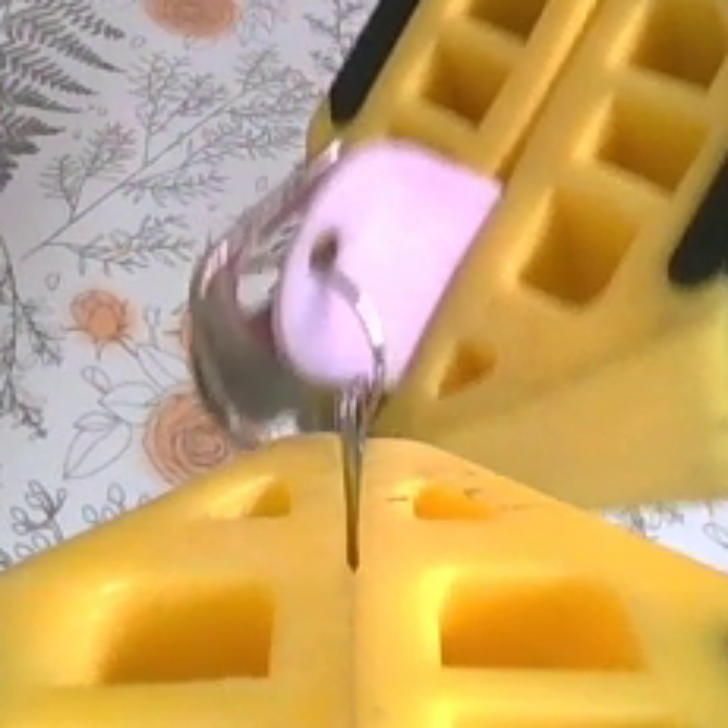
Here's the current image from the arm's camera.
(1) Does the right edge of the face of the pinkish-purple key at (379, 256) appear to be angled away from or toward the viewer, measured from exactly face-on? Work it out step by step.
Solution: Normal (right, down, forward): x=0.73, y=0.40, z=-0.56
Result: Away
